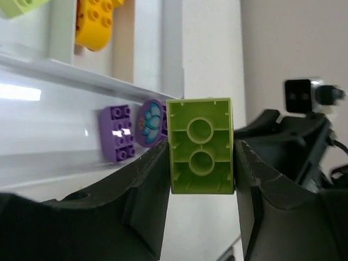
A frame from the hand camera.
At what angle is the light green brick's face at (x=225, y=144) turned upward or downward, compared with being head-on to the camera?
down by 8 deg

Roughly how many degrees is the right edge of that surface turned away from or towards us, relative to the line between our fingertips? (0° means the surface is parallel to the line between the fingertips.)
towards by 5 deg

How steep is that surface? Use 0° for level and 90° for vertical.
73 deg

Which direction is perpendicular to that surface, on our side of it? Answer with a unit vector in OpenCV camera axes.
(-0.25, 0.09, -0.96)

